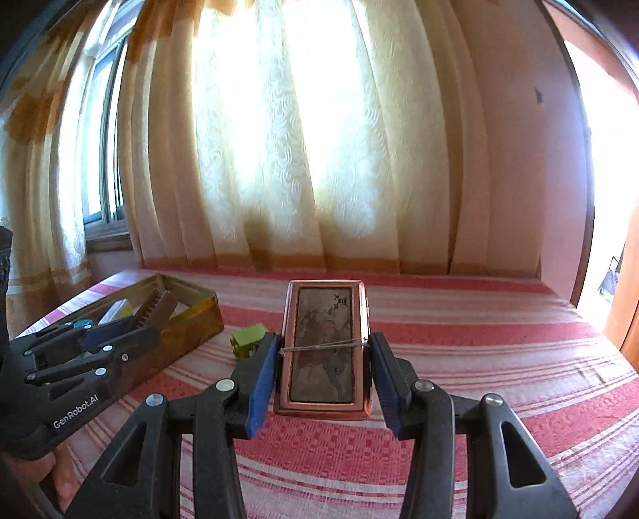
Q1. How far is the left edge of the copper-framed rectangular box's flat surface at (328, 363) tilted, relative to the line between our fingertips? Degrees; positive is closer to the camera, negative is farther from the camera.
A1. -4

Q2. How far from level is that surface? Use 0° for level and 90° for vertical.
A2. 31°

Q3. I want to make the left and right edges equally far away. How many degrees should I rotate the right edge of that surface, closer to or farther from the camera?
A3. Turn it farther from the camera by 2°

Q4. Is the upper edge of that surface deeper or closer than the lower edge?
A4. Deeper

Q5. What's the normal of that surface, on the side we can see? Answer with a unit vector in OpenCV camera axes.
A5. [-0.07, -0.66, -0.75]

